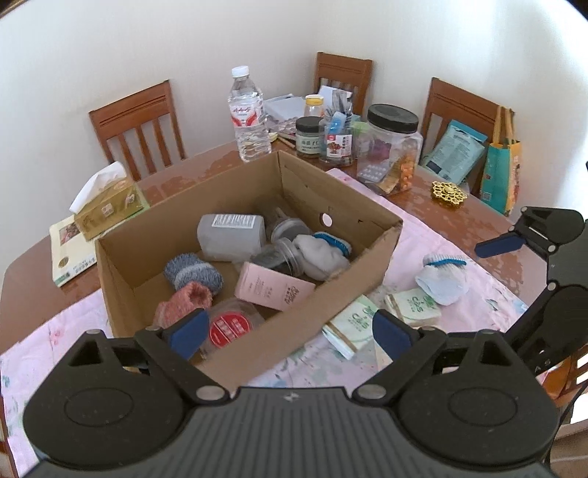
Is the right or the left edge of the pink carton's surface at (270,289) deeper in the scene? Right
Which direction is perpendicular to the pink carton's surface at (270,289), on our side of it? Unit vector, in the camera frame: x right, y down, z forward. [0.23, 0.05, -0.97]
